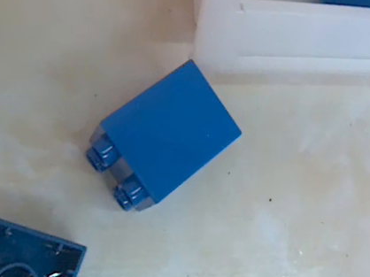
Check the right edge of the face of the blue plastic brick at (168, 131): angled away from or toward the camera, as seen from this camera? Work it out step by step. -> Normal (right, down, forward): (0.24, -0.17, -0.96)
Result: Away from the camera
